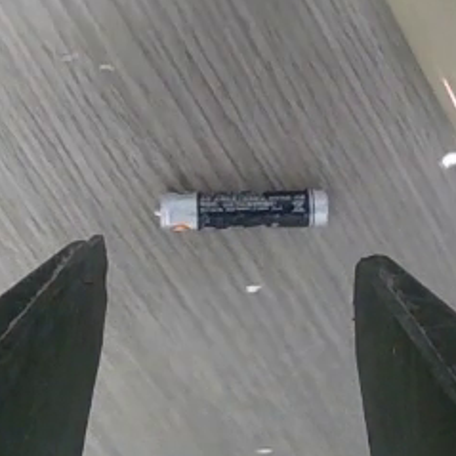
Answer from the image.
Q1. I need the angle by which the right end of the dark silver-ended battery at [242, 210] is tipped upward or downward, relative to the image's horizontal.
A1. Up by 3°

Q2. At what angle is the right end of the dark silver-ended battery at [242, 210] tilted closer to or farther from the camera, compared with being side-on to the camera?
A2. 0°

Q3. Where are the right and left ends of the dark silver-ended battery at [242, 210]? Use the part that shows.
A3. [327, 205] and [157, 214]

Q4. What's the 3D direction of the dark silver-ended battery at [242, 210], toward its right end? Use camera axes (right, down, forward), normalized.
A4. (1.00, -0.05, -0.01)

